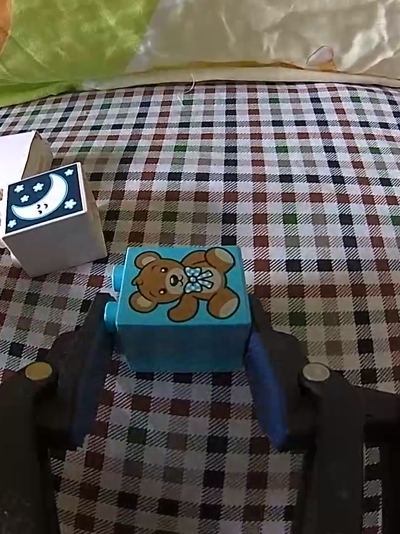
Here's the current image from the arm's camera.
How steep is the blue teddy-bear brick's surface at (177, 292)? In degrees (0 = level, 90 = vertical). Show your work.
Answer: Normal (right, down, forward): [0.01, -0.67, -0.74]
Up: [-0.05, -0.51, -0.86]
Result: 12 deg.
